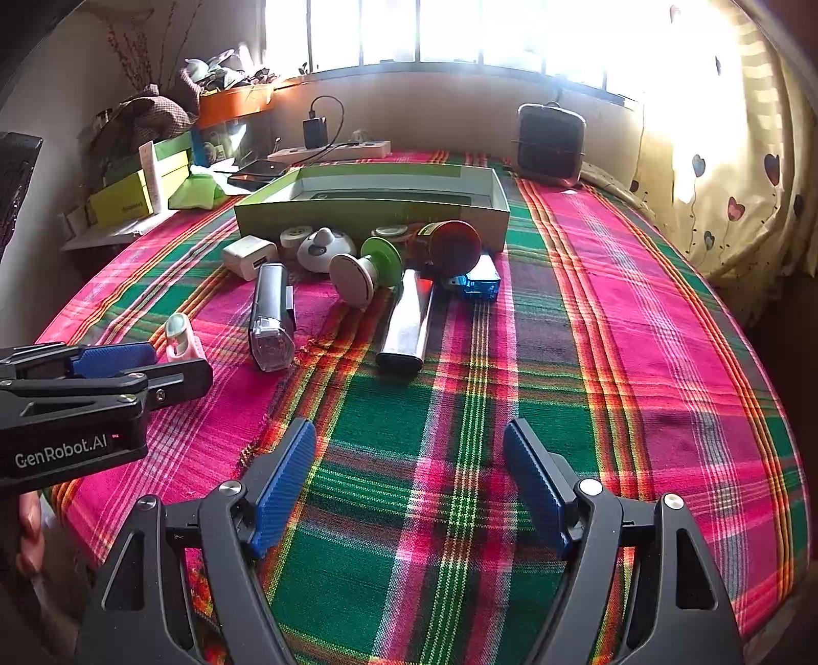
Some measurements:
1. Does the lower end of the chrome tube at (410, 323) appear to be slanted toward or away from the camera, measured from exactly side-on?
toward
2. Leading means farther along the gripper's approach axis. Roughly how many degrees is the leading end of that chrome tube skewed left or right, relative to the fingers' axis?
10 degrees right
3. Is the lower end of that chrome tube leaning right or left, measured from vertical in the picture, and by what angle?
12 degrees left
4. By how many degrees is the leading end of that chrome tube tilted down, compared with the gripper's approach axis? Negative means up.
-30
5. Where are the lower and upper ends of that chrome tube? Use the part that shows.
(399, 375) and (421, 271)
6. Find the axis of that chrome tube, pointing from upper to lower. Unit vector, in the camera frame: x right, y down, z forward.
(-0.14, 0.67, -0.72)
